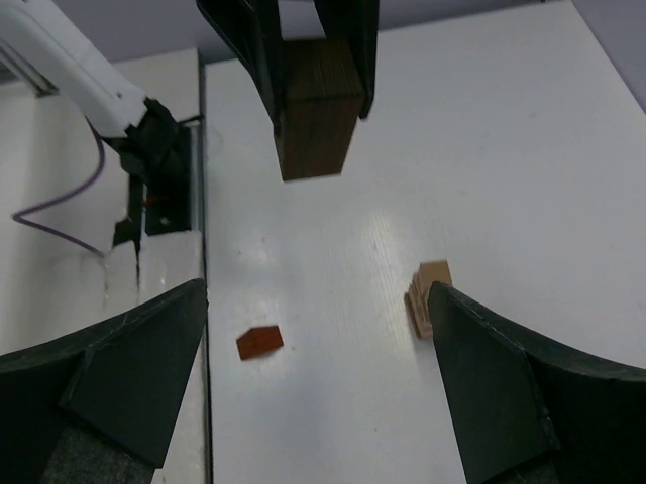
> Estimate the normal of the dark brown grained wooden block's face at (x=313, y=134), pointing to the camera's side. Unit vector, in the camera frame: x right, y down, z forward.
[0.22, 0.92, -0.33]
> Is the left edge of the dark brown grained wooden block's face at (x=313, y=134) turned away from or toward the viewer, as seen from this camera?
toward
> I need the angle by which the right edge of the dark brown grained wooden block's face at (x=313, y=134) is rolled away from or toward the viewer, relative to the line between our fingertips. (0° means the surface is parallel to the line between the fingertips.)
away by 13°
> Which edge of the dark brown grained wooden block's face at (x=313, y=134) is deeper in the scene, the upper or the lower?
lower
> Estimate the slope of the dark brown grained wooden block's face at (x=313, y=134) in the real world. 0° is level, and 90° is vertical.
83°
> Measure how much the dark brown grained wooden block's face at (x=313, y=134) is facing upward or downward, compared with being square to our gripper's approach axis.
down by 20°
